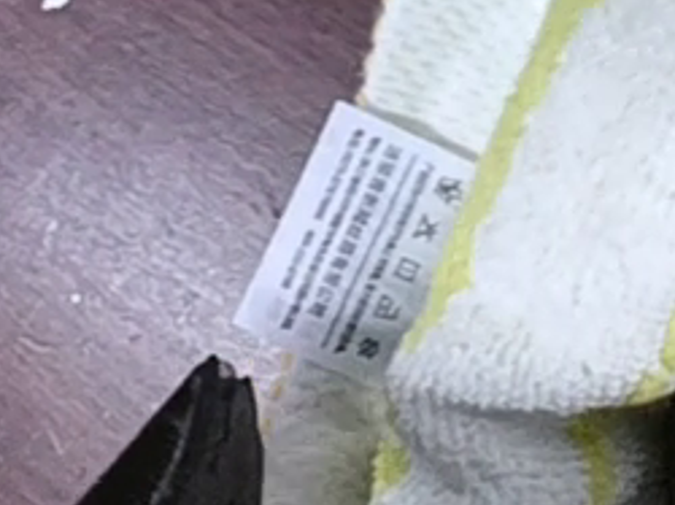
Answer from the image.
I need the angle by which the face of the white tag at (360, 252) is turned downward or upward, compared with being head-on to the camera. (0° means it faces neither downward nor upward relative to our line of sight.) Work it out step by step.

Normal (right, down, forward): [-0.37, 0.16, -0.92]
Result: 10 degrees down

